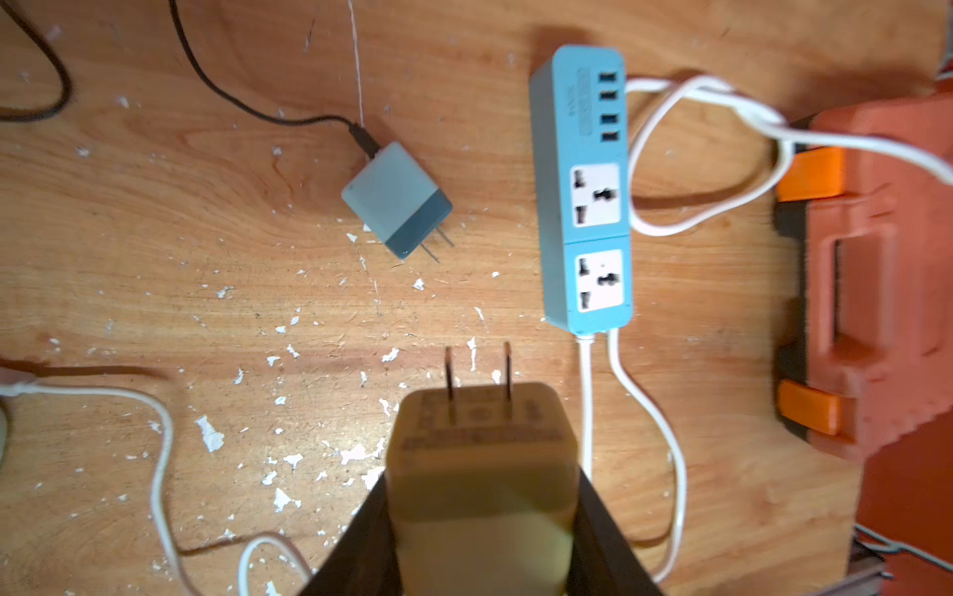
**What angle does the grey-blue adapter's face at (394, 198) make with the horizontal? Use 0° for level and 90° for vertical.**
4 degrees

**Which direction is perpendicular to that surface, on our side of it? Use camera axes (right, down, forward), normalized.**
(0.22, 0.14, -0.96)

